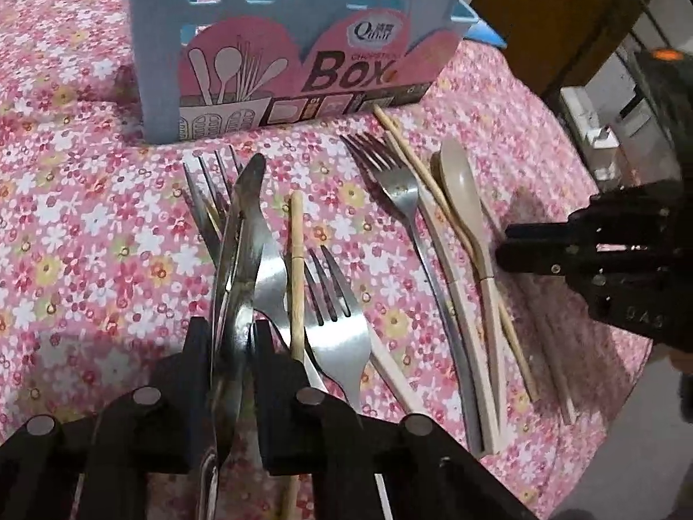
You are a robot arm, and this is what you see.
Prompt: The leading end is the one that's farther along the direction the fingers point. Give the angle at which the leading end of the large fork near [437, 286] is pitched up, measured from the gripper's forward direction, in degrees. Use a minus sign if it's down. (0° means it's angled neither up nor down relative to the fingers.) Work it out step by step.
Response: Ends: upper [362, 125]; lower [482, 456]
Axis, lower to upper (right, down, forward): [-0.37, -0.92, 0.14]
Fingers: [-0.31, -0.32, 0.90]
Result: 57

